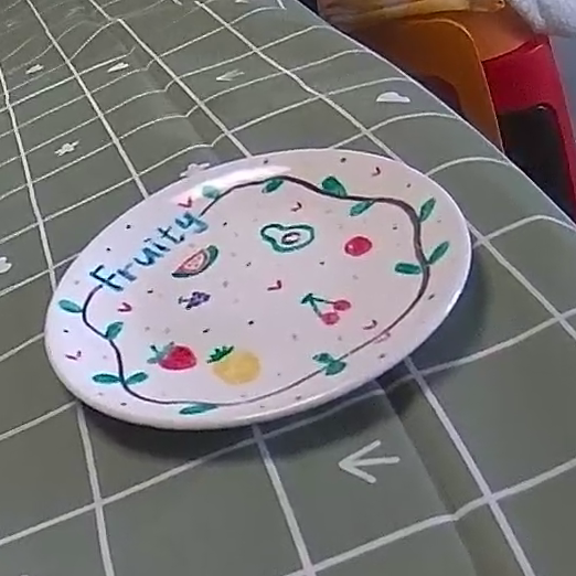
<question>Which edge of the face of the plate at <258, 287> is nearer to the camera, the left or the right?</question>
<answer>Right</answer>
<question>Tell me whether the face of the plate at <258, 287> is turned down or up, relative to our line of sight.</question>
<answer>Up</answer>
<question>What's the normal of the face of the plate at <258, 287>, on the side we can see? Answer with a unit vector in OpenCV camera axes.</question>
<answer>(-0.25, -0.78, -0.58)</answer>
